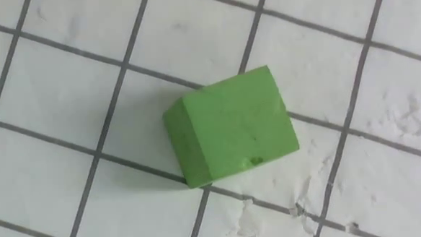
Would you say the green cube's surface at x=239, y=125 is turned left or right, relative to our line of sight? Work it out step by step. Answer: Normal (right, down, forward): [0.26, -0.22, -0.94]
Result: Right.
